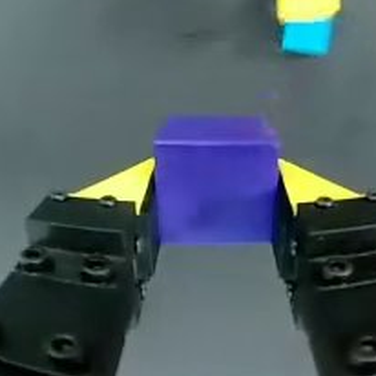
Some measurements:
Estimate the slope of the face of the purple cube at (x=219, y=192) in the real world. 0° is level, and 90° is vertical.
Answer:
9°.
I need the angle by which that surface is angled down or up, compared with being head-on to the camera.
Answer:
Down by 24°.
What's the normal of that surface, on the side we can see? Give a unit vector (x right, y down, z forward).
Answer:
x=-0.10, y=0.39, z=-0.91
